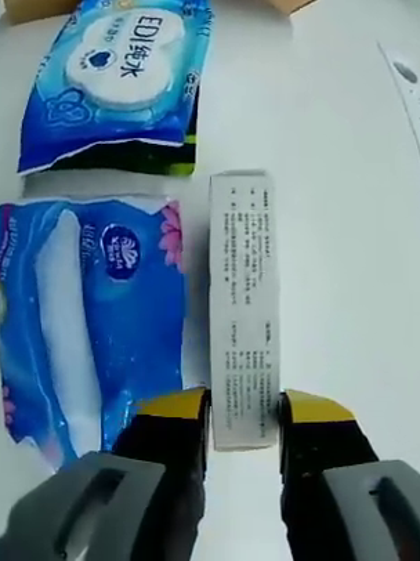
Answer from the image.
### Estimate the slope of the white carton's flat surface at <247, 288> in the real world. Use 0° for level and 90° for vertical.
13°.

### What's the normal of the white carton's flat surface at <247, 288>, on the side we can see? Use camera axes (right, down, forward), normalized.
x=-0.07, y=-0.07, z=-1.00

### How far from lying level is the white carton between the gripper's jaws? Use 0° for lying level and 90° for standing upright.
1°.

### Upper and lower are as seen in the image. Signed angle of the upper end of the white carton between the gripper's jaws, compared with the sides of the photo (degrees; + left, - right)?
0

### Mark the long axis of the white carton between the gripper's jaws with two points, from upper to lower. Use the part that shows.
<243, 172> and <245, 451>

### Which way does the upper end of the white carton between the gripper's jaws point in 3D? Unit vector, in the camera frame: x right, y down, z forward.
x=0.01, y=-1.00, z=0.09

